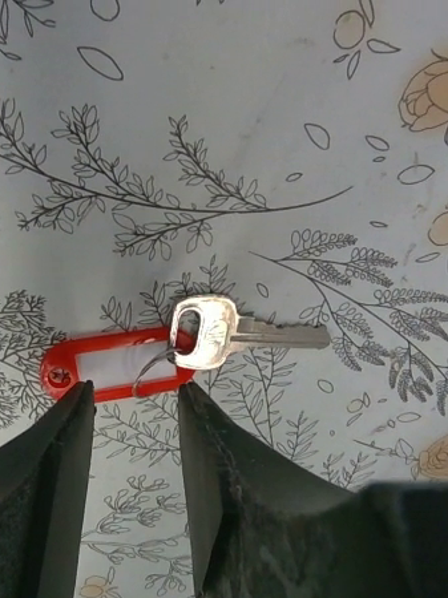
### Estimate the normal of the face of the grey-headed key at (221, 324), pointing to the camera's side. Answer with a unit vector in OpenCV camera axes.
[0.31, 0.41, -0.86]

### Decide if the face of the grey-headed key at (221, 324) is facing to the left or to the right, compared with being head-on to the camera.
Right.

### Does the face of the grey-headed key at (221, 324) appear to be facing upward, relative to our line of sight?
No.

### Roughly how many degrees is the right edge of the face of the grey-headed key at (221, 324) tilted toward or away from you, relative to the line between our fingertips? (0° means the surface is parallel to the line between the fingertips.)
10° away.

